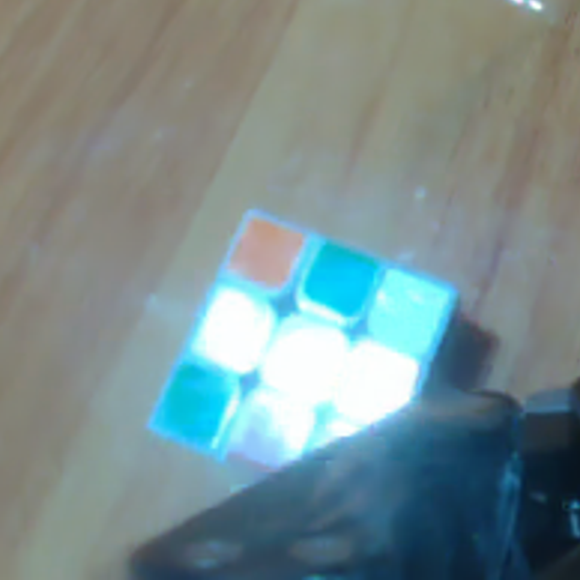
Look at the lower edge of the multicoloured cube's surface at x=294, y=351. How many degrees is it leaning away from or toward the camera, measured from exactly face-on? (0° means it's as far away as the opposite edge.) 5 degrees toward.
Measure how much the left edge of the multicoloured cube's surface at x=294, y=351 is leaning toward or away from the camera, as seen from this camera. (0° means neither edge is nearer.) 7 degrees away.
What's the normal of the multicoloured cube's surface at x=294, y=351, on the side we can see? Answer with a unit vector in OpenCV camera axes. [-0.13, -0.13, -0.98]
